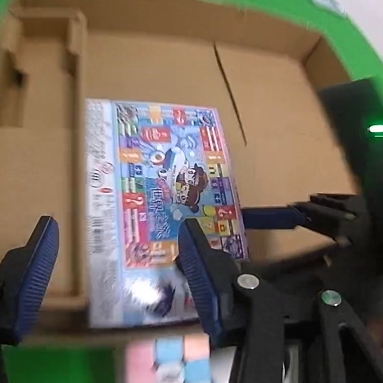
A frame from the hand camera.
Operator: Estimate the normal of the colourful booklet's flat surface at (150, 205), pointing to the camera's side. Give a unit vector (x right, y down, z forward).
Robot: x=0.35, y=-0.40, z=-0.85
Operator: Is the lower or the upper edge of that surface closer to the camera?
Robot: The lower edge
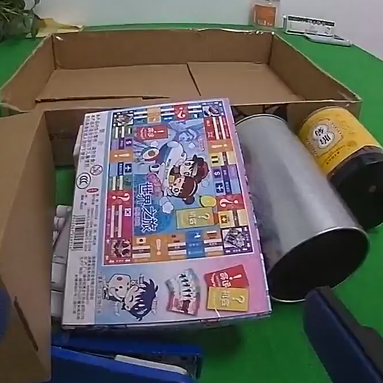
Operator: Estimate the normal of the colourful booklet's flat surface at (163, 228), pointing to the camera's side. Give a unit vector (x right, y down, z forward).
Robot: x=-0.06, y=-0.57, z=-0.82
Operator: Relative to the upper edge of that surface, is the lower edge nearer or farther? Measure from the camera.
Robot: Nearer
